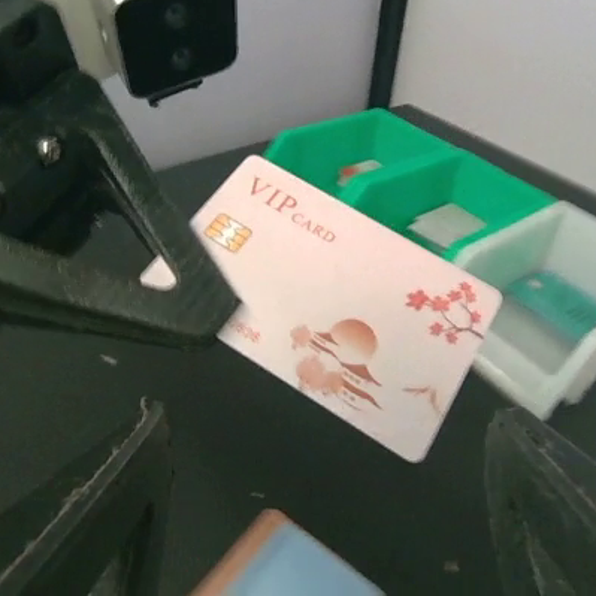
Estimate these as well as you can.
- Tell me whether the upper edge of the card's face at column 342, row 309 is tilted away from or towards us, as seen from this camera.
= away
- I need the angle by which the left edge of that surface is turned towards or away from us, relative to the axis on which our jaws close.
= towards by 4 degrees
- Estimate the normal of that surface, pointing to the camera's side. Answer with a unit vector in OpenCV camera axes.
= x=0.01, y=-0.36, z=-0.93
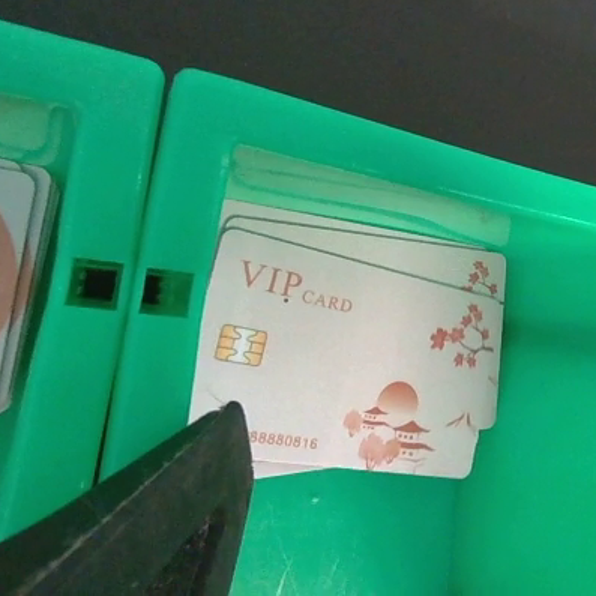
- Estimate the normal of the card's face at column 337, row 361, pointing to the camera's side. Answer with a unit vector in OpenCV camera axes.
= x=0.25, y=0.05, z=-0.97
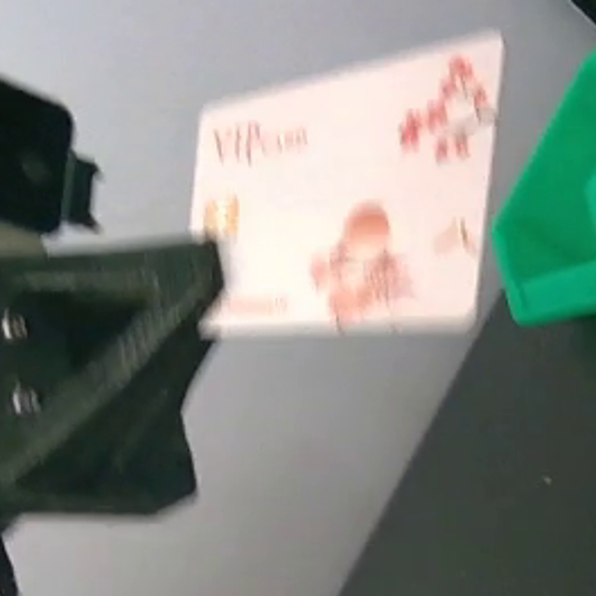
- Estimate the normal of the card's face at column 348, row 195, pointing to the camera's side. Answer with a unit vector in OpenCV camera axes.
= x=-0.67, y=-0.22, z=-0.71
